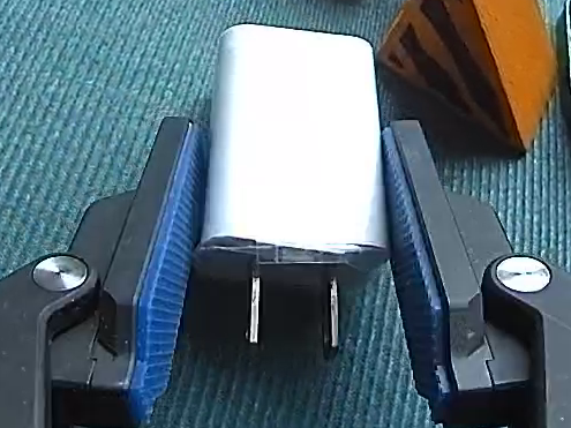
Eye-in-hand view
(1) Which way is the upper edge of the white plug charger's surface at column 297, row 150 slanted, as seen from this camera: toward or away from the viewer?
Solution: away from the viewer
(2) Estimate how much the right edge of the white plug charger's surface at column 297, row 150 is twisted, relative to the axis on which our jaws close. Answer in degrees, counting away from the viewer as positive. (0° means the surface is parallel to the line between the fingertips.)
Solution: 5
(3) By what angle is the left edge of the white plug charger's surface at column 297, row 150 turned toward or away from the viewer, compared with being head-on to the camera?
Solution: toward the viewer by 7°
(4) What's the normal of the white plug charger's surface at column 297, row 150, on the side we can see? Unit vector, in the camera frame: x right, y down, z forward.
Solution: x=0.09, y=-0.45, z=-0.89
